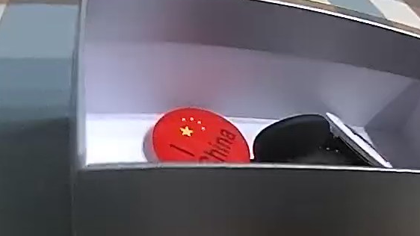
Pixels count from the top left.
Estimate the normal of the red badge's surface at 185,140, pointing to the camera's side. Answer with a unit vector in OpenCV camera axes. (0.29, -0.69, -0.66)
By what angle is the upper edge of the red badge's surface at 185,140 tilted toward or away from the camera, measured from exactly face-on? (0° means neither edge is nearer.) 43 degrees away
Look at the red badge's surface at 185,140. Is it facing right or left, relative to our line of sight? right
